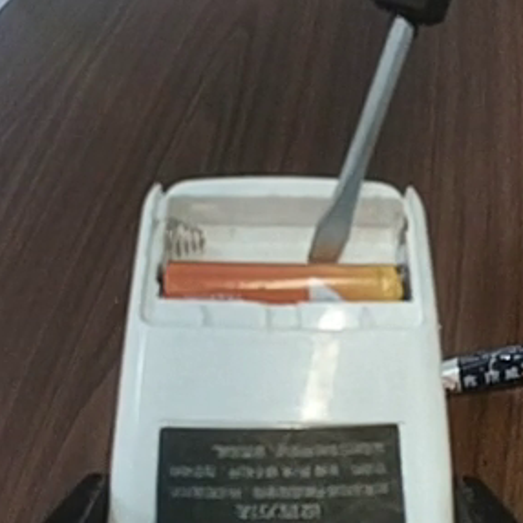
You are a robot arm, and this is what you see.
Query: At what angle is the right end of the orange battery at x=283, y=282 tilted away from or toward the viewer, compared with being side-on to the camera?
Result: 0 degrees
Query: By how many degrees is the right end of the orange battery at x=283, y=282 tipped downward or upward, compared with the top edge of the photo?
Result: Downward by 2 degrees
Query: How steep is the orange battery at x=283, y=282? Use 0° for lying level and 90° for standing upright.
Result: 25 degrees
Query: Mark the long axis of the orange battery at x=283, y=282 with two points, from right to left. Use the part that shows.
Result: x=403, y=285 and x=163, y=276
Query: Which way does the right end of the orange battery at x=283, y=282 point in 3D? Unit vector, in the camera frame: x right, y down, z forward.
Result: (1.00, 0.04, -0.03)
